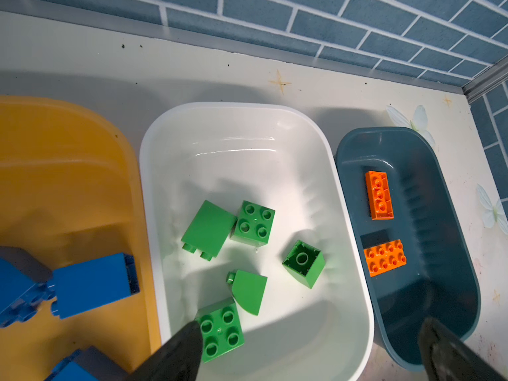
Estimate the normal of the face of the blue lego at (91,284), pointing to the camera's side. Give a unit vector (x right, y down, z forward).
(0.19, -0.28, -0.94)
